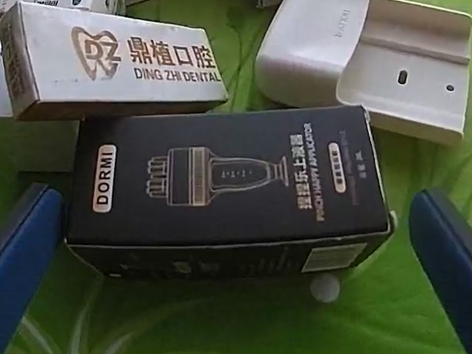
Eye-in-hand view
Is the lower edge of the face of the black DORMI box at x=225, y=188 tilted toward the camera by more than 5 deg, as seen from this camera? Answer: Yes
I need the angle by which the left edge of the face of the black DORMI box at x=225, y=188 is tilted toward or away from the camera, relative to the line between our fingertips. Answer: 1 deg away
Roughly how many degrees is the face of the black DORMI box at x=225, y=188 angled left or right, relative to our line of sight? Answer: 2 deg left
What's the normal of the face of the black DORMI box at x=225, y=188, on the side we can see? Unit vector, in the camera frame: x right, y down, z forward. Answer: x=-0.02, y=-0.40, z=-0.92
